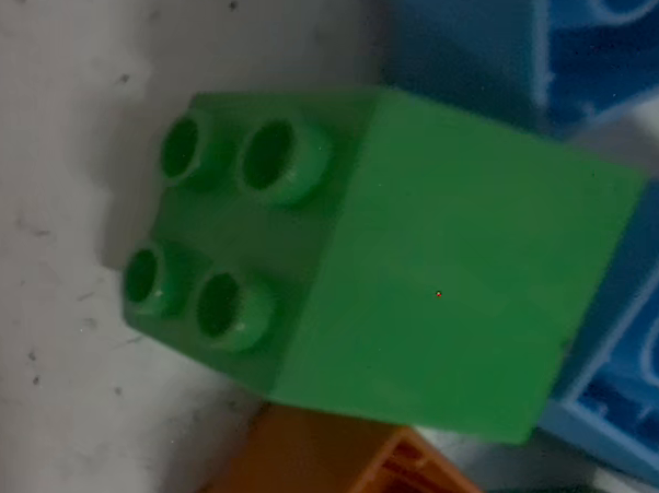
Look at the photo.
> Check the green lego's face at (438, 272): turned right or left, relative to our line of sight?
Right
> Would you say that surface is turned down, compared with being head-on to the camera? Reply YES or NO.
YES
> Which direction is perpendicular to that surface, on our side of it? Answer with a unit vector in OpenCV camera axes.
(0.67, 0.19, -0.72)
